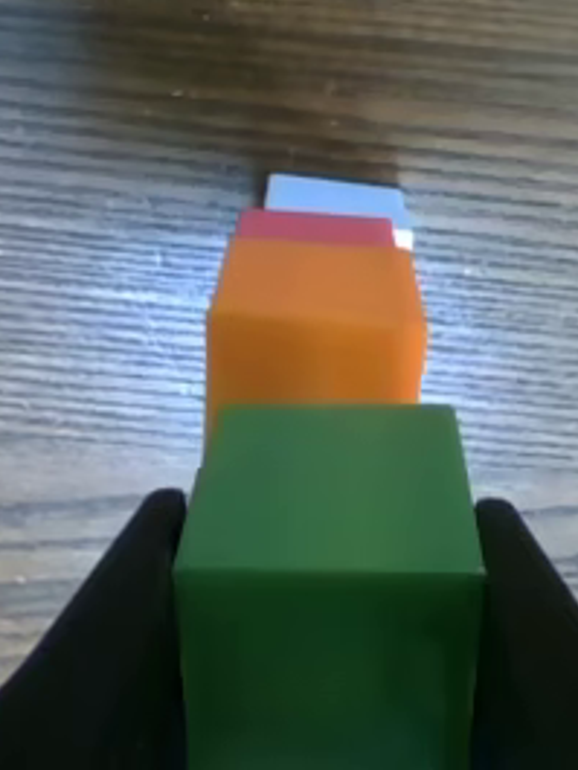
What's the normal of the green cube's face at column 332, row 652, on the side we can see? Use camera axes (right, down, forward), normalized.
x=-0.03, y=0.41, z=-0.91
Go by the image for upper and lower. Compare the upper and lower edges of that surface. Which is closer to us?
the upper edge
